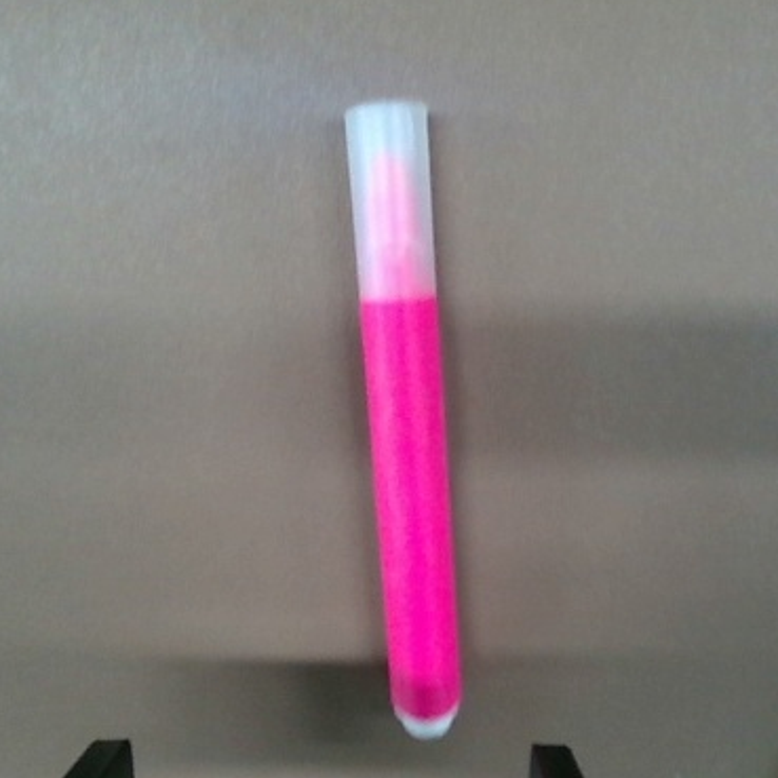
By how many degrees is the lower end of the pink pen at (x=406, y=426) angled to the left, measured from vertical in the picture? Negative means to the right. -4
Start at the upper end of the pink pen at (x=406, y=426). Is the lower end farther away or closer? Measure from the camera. Farther away.
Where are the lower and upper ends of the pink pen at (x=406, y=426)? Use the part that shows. (x=428, y=737) and (x=383, y=102)
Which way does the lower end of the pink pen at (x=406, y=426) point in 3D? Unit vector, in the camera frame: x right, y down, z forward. x=0.07, y=0.99, z=0.15
